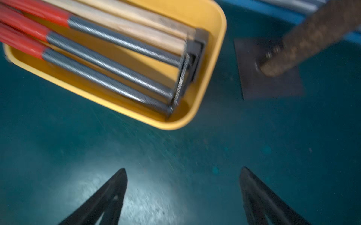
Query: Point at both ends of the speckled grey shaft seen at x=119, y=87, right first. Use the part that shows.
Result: x=169, y=110 and x=43, y=52
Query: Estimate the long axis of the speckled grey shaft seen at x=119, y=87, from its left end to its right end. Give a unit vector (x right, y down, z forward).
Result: [0.91, 0.39, 0.15]
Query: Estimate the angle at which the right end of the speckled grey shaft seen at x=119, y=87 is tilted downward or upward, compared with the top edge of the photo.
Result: Down by 25 degrees.
